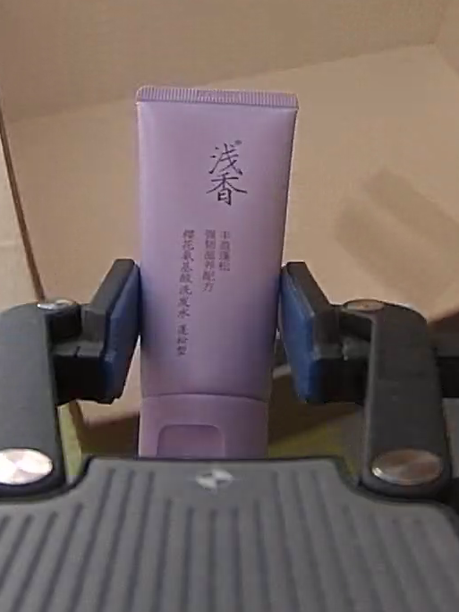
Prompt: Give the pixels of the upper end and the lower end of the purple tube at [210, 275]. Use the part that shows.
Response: [218, 90] and [203, 459]

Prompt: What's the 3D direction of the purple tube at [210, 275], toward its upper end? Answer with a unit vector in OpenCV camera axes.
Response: x=0.04, y=-0.99, z=-0.12

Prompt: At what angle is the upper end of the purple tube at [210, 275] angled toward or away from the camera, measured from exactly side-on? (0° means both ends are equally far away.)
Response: 5° toward

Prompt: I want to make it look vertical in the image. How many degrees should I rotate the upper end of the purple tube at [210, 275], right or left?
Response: turn it 2° left

